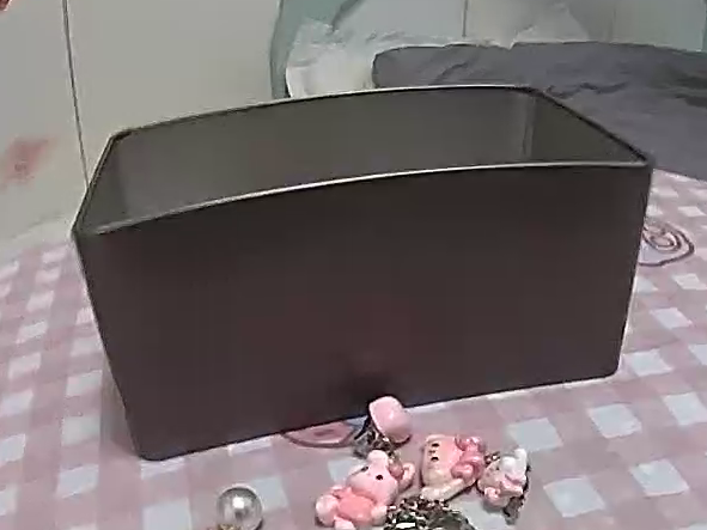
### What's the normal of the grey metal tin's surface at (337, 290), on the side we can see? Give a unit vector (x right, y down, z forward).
x=0.20, y=0.42, z=-0.88

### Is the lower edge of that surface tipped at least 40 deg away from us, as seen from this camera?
no

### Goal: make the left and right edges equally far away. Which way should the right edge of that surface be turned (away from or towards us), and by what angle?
turn it towards us by 12 deg

